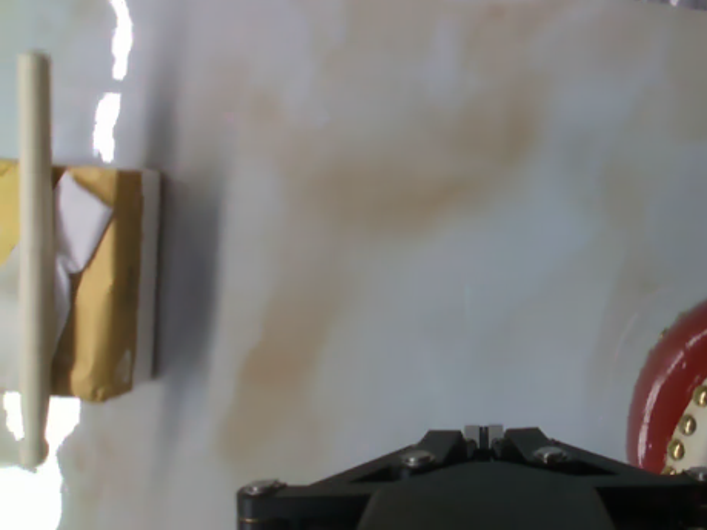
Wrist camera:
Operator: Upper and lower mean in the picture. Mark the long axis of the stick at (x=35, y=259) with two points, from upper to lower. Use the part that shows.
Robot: (x=36, y=52) and (x=37, y=466)
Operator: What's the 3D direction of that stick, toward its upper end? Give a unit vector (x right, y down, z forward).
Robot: (0.02, -1.00, -0.09)
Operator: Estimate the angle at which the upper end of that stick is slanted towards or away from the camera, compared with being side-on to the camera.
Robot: towards by 5 degrees
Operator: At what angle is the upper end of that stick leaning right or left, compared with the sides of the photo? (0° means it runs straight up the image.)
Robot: 0 degrees
